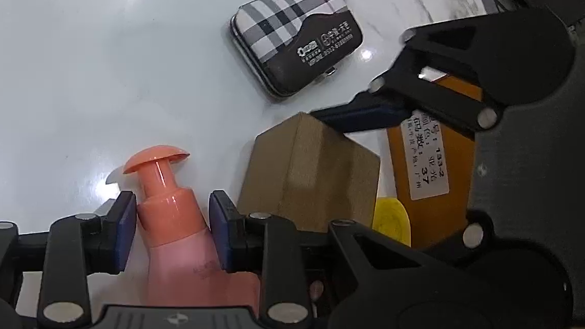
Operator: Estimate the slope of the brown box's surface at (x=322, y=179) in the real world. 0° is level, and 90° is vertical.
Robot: 4°
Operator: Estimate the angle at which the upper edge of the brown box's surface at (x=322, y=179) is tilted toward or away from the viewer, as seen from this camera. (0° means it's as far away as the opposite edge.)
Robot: 8° away
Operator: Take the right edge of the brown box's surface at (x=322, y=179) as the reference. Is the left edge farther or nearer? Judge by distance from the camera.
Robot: nearer
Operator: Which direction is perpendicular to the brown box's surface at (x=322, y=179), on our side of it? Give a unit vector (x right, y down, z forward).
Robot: (0.62, -0.13, -0.77)
